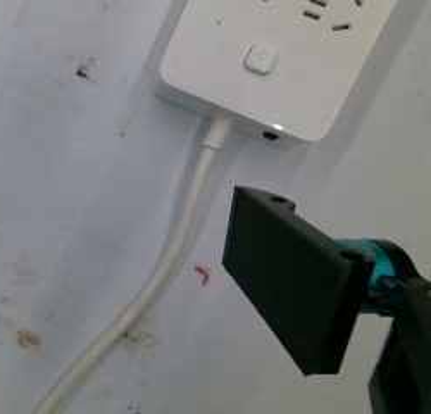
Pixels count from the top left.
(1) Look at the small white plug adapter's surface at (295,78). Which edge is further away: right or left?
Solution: Right
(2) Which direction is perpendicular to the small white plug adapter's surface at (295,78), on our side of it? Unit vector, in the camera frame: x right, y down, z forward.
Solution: (0.24, 0.04, -0.97)
